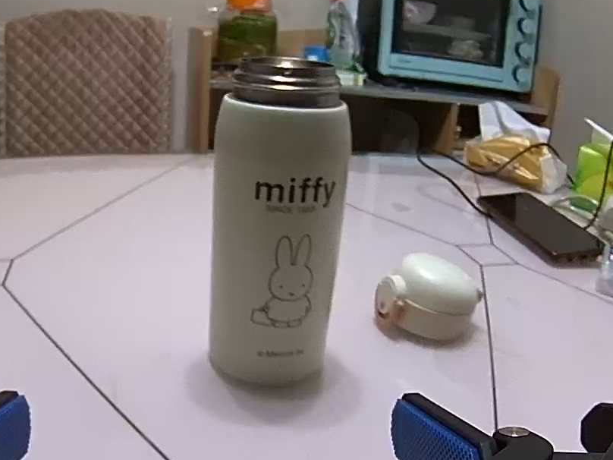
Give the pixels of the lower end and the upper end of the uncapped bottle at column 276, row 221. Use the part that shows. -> column 262, row 386 and column 285, row 56
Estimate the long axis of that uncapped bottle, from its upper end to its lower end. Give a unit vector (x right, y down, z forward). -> (-0.09, 0.94, 0.33)
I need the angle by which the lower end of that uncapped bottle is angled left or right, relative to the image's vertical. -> 4° left
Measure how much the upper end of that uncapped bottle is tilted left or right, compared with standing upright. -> 0°
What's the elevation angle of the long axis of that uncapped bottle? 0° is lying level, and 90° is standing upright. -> 88°
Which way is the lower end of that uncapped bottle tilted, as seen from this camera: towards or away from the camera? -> Away from the camera
